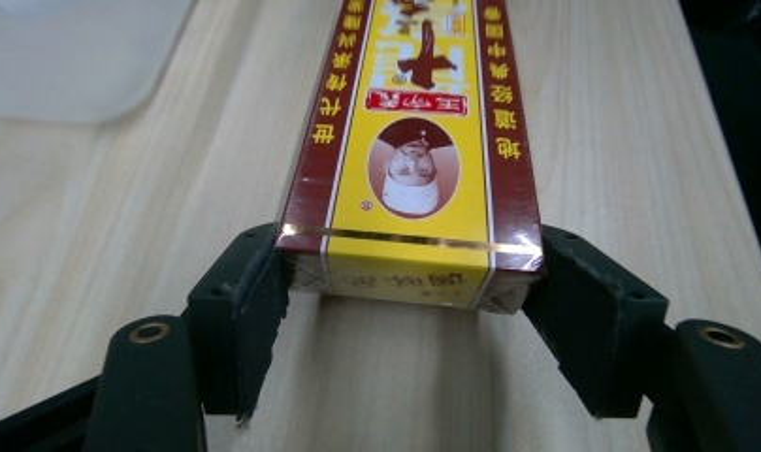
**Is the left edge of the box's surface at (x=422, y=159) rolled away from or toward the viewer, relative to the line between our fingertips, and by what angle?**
away by 1 degree

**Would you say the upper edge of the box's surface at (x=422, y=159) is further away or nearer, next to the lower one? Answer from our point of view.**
further away

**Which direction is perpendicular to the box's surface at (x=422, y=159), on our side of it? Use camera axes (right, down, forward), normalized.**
[0.01, -0.49, -0.87]

